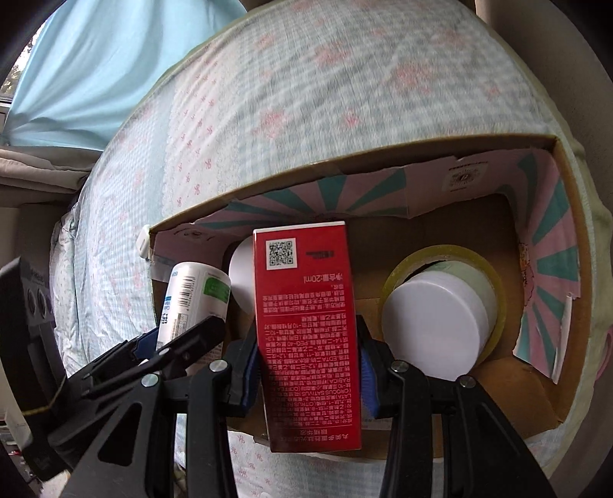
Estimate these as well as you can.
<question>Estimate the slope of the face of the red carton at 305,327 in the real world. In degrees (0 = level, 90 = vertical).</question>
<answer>23°</answer>
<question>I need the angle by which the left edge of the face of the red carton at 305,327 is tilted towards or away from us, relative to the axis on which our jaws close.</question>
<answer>3° away from us</answer>
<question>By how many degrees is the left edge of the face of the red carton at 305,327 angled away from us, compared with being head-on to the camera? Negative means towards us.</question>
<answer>3</answer>
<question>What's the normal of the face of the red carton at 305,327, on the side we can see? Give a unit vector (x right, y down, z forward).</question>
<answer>(-0.05, -0.20, -0.98)</answer>
